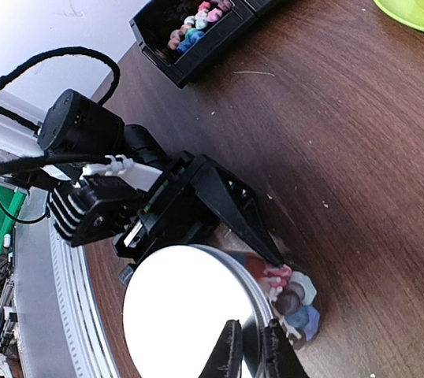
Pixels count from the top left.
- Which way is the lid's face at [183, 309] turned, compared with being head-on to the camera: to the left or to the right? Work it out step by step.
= Normal (right, down, forward): x=-0.60, y=-0.27, z=-0.76
Result: Left.
